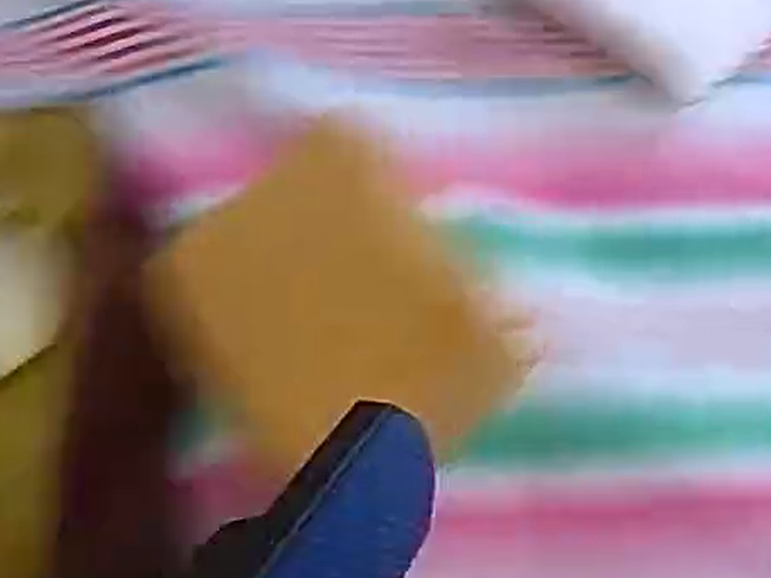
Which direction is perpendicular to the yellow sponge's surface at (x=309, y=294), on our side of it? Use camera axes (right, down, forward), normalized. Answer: (-0.26, -0.38, -0.89)
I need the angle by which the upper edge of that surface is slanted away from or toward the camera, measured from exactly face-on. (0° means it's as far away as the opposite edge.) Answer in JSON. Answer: {"direction": "away", "degrees": 23}
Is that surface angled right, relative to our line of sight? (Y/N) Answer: N
